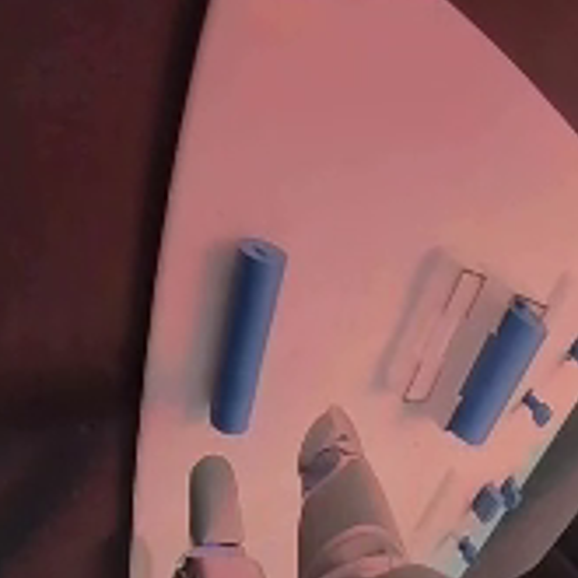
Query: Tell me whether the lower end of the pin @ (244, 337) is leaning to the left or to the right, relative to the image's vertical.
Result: To the left
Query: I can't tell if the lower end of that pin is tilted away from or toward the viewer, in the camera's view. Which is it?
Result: Away from the viewer
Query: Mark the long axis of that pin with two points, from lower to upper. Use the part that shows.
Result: (226, 433) and (265, 241)
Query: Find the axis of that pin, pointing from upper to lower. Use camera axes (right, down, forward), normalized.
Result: [-0.27, 0.89, 0.36]
